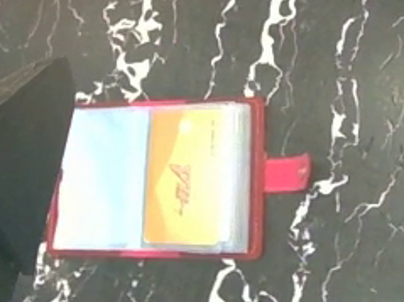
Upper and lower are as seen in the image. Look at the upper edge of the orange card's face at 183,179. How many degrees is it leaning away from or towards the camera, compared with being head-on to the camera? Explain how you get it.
Normal (right, down, forward): (-0.45, -0.08, -0.89)
Result: 3° away
